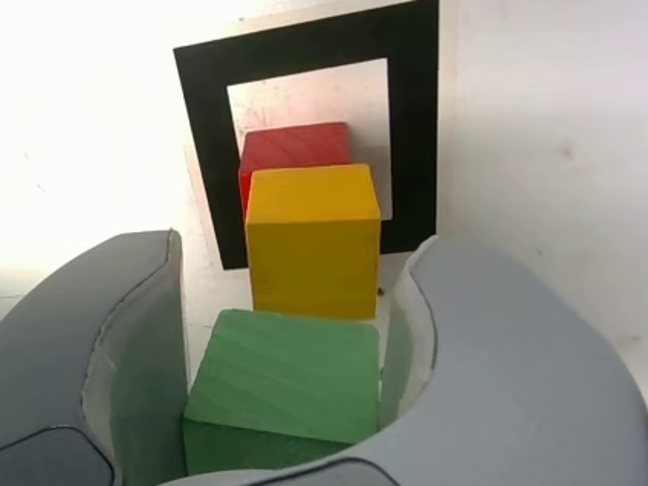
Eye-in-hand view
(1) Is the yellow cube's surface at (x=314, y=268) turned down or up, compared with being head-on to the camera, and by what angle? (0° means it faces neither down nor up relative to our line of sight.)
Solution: down by 34°
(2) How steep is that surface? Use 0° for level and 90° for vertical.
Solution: 1°
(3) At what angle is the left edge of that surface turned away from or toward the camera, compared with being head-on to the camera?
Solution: toward the camera by 2°
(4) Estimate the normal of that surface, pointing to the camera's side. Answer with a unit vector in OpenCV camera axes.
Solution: x=0.05, y=0.52, z=-0.85
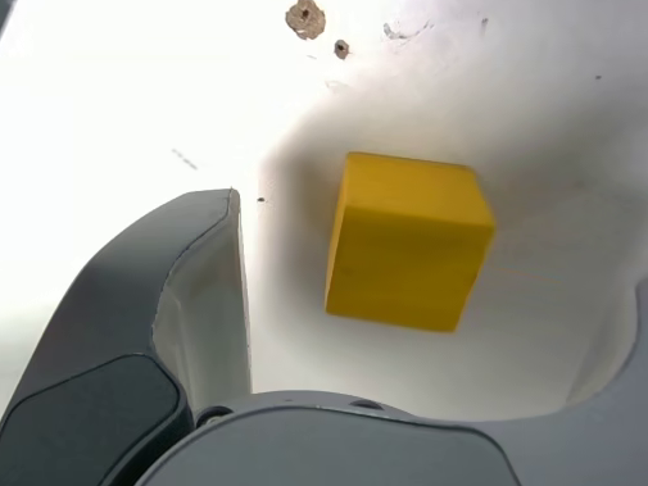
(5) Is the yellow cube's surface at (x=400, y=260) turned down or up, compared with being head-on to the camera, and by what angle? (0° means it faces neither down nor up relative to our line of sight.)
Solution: down by 33°
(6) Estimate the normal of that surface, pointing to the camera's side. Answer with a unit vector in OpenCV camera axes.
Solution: x=-0.05, y=0.51, z=-0.86
